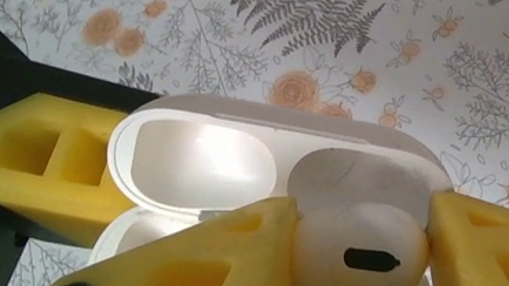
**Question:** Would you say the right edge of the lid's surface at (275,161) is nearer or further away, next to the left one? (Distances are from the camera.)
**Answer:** Nearer

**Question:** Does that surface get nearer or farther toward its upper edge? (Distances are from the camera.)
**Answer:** Nearer

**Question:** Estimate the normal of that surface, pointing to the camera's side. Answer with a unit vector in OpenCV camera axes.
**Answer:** (-0.25, 0.53, -0.81)

